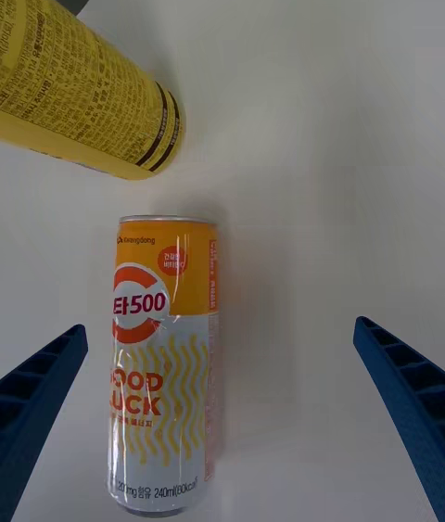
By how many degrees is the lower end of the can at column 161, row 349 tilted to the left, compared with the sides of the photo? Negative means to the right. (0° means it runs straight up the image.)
-1
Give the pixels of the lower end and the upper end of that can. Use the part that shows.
column 165, row 515 and column 158, row 216
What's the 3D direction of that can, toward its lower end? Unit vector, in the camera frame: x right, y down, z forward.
[0.04, 1.00, 0.00]
